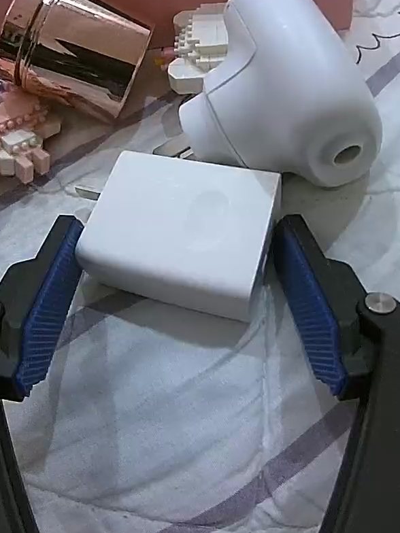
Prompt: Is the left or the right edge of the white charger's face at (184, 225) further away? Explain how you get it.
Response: Normal (right, down, forward): x=-0.13, y=-0.36, z=-0.92
Result: left

